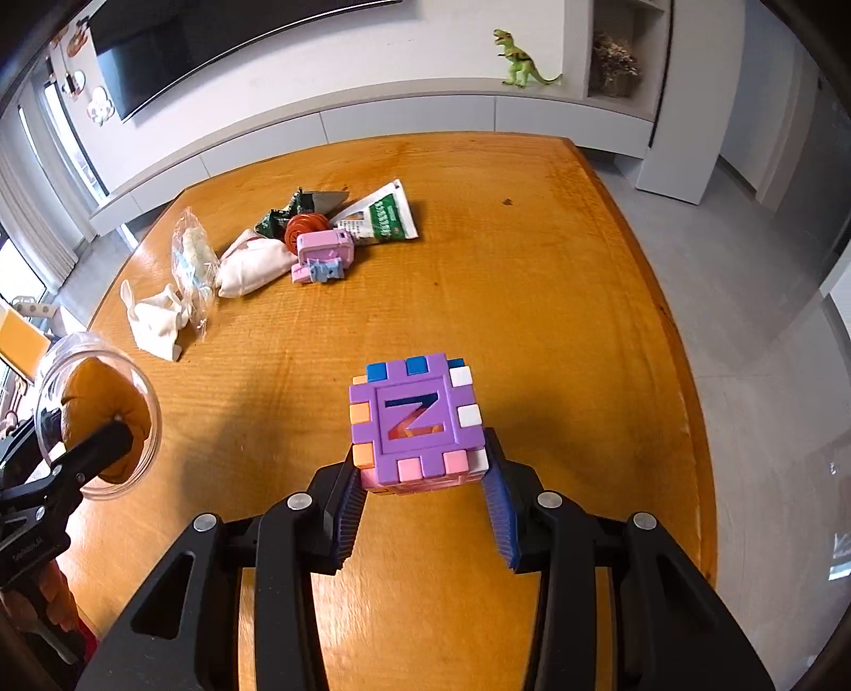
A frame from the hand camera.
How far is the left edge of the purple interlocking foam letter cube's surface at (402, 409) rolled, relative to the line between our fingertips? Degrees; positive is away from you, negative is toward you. 5
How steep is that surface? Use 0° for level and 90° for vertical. 1°
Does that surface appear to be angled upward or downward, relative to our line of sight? up
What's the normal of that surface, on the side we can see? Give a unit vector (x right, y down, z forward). [-0.08, -0.52, -0.85]
